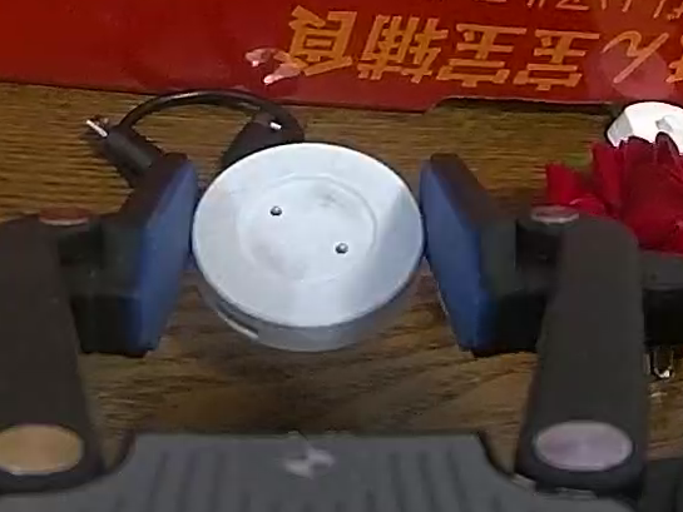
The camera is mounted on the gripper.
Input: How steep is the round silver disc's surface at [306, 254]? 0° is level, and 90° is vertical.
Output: 20°.
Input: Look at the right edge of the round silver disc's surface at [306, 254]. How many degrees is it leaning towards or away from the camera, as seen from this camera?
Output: Towards by 5°.
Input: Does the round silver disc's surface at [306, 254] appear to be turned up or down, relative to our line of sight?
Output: Up.
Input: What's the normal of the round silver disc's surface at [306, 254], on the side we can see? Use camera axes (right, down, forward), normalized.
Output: x=-0.05, y=-0.47, z=-0.88
